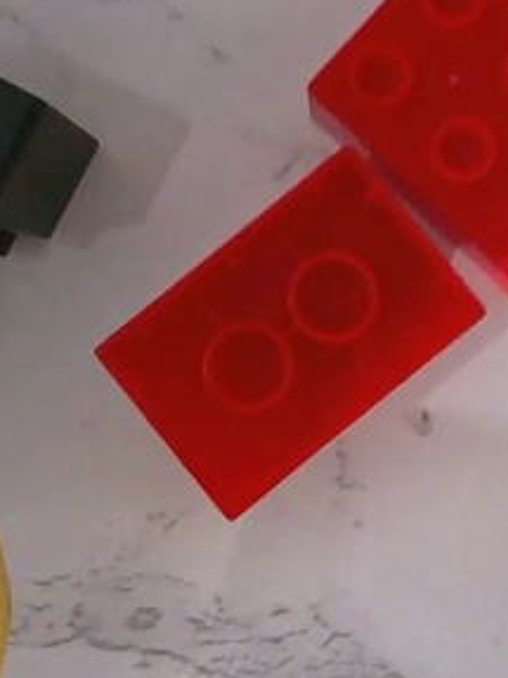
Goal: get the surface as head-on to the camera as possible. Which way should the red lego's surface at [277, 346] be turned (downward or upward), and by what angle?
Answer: turn it up by 3 degrees
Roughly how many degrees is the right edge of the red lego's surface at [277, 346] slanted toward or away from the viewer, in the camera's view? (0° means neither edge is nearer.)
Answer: toward by 1 degree
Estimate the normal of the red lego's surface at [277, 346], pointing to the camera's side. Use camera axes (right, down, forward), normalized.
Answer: [-0.04, 0.05, -1.00]
